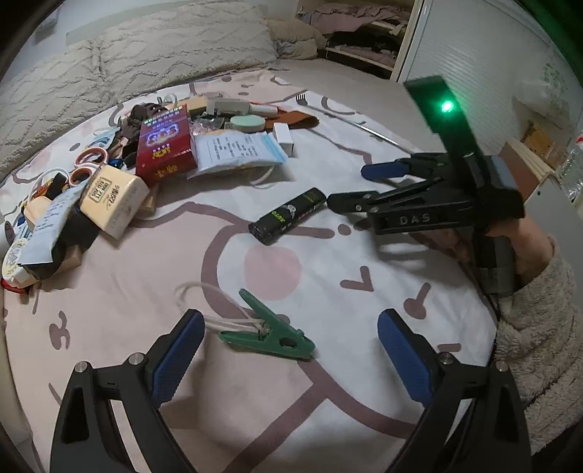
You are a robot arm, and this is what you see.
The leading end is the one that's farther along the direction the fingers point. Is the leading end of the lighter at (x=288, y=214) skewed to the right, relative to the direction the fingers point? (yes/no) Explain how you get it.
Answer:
Ends: right (x=322, y=191); left (x=254, y=238)
Axis, left to right (right, down, forward): x=0.67, y=-0.51, z=0.54
Fingers: x=-0.02, y=-0.21, z=0.98
Result: Yes.
